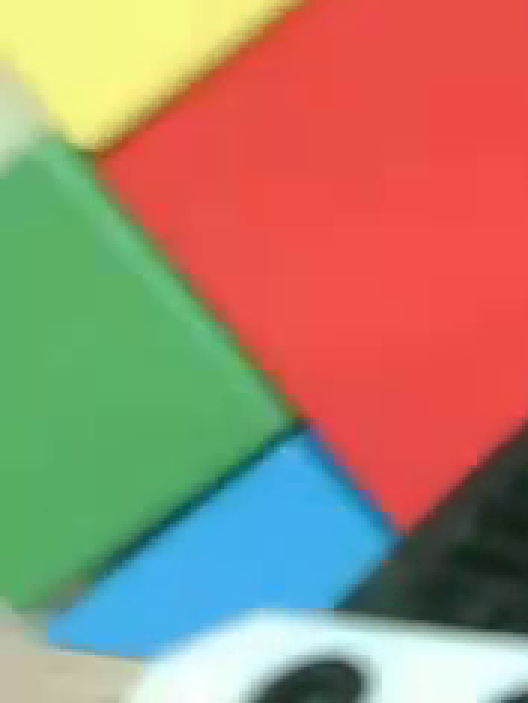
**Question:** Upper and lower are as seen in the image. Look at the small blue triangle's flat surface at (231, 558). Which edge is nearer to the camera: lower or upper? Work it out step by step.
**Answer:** Normal (right, down, forward): (-0.43, 0.41, -0.80)
Result: upper

